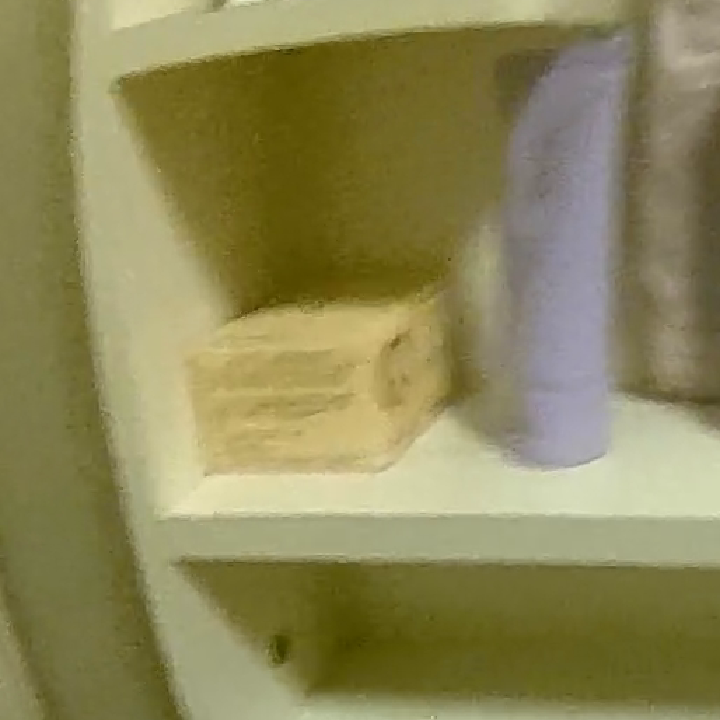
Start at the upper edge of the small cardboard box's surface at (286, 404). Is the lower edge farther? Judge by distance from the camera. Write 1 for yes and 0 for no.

1

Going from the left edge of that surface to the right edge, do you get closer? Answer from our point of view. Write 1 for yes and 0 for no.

1

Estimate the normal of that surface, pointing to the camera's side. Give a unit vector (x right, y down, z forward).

[-0.39, 0.18, -0.90]

